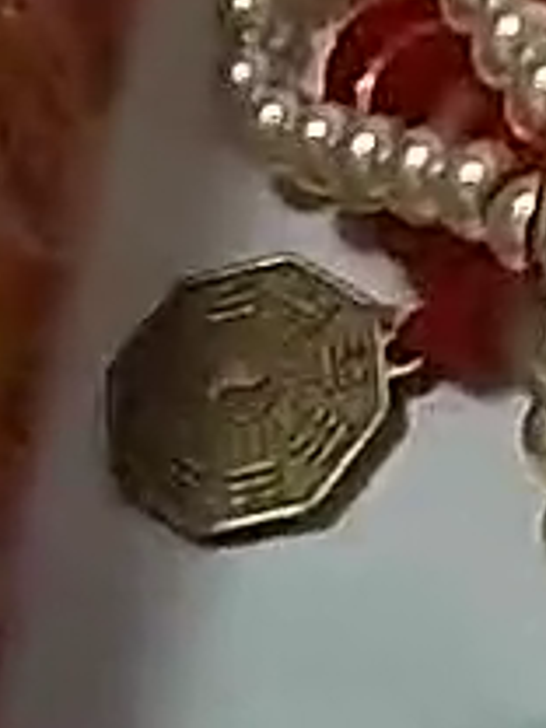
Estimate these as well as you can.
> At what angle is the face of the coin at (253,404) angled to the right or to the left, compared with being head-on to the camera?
23° to the left
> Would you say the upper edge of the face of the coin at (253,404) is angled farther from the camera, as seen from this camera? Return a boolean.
true
